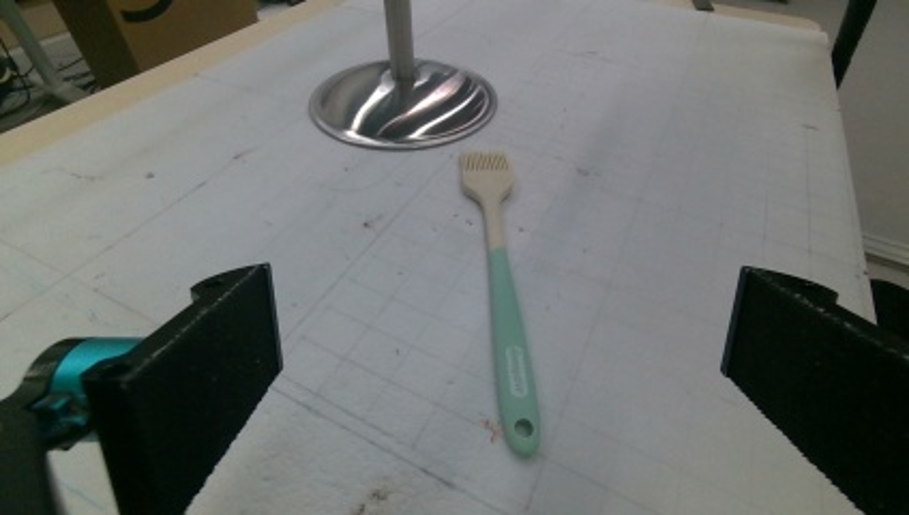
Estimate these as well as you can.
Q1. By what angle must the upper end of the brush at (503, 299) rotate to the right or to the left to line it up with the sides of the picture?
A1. Turn it right by 8°.

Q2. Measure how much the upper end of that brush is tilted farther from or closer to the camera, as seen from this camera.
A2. Farther by 44°.

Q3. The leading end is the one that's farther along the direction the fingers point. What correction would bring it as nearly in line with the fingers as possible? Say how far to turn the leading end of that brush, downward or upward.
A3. Turn it down by 28°.

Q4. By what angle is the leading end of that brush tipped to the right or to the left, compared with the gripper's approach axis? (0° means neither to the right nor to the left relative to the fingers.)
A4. Left by 2°.

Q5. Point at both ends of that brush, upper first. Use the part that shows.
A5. (482, 150) and (524, 458)

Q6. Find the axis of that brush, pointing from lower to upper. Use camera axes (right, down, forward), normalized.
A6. (-0.03, -0.71, 0.70)

